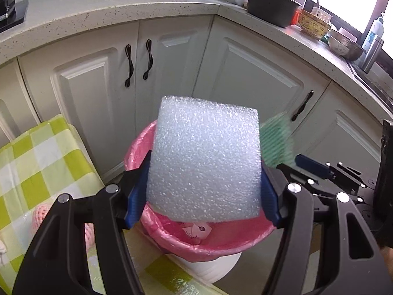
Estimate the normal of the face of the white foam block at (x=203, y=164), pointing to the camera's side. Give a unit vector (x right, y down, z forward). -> [0.04, -0.17, -0.98]
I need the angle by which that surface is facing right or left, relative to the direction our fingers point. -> right by 4 deg
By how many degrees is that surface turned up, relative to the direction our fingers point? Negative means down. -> 37
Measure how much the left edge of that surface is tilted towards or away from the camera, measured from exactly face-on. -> towards the camera by 4 deg
